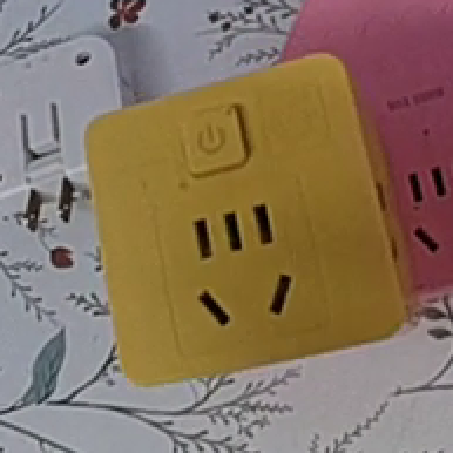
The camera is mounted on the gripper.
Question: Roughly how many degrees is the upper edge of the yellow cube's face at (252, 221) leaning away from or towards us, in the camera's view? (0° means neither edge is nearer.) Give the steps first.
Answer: Normal (right, down, forward): (-0.30, -0.10, -0.95)
Result: 6 deg away

